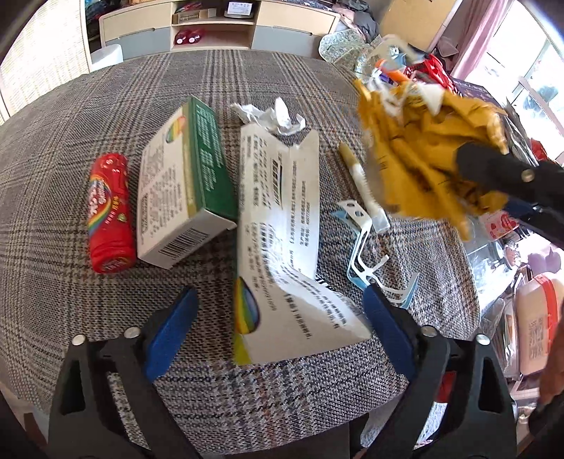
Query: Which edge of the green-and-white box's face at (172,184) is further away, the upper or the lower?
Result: upper
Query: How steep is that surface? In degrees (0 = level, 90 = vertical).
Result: 43°
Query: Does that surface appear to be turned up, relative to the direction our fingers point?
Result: yes
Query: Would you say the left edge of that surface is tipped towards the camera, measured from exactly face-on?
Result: no
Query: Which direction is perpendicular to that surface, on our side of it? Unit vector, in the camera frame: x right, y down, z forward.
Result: x=-0.46, y=-0.18, z=-0.87
